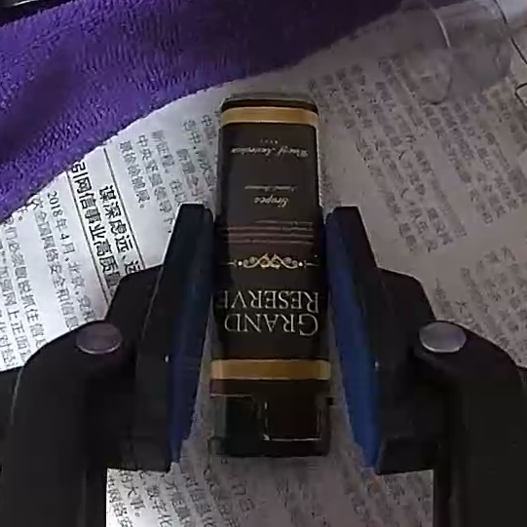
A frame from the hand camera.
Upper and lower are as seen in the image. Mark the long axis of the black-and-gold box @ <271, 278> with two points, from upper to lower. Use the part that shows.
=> <270, 96> and <272, 457>
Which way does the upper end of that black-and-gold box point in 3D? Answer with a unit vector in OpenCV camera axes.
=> [0.00, -0.98, 0.21]
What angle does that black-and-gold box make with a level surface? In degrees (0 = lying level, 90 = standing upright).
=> 0°
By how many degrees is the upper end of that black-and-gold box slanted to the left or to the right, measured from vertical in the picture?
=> 0°
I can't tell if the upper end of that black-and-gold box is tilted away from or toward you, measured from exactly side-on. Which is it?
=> away
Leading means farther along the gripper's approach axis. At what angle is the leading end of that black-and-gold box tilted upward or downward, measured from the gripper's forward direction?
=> up by 44°
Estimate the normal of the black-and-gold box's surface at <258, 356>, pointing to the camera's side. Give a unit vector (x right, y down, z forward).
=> [0.06, -0.19, -0.98]
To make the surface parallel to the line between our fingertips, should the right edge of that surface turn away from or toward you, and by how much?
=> turn it toward me by 3°
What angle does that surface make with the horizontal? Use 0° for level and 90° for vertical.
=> 2°
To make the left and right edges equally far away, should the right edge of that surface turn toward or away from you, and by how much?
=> turn it toward me by 3°
